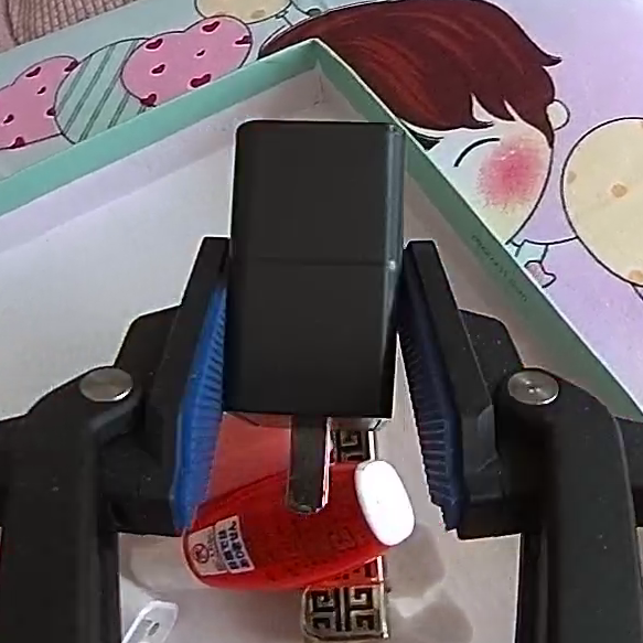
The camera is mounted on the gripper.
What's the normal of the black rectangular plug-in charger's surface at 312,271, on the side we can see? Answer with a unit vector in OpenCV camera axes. [-0.04, -0.07, -1.00]
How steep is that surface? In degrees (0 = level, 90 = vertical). 24 deg.
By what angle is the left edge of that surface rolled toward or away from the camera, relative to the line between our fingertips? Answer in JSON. {"direction": "away", "degrees": 4}
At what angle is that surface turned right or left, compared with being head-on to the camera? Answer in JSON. {"direction": "left", "degrees": 3}
